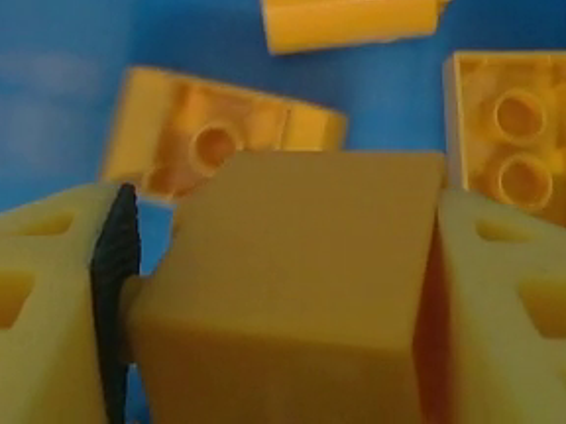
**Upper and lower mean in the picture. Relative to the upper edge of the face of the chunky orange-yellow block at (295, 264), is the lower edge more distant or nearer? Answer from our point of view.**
Nearer

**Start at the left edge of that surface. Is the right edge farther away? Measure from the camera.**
No

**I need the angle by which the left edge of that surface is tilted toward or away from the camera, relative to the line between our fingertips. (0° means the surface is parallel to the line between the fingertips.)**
Away by 9 degrees

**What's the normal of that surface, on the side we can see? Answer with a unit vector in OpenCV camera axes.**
(-0.14, -0.74, -0.66)

